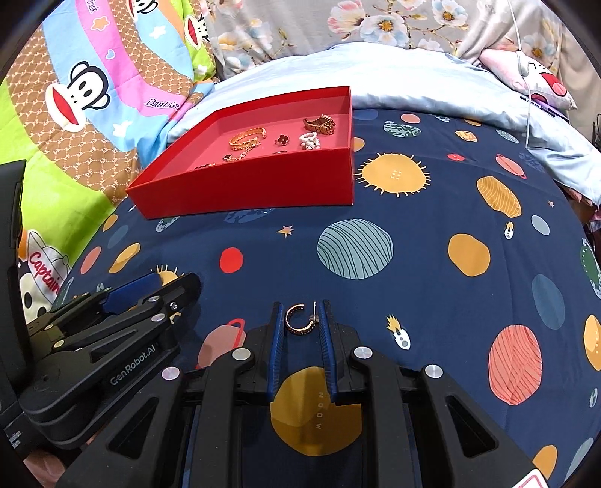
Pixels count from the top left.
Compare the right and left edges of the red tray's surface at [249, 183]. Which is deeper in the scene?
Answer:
Left.
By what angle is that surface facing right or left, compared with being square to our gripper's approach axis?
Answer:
13 degrees left.
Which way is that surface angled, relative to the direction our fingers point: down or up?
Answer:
Down.
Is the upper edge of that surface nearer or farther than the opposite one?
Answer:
Nearer.
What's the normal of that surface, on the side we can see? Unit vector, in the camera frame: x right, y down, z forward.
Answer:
(-0.17, 0.77, -0.61)
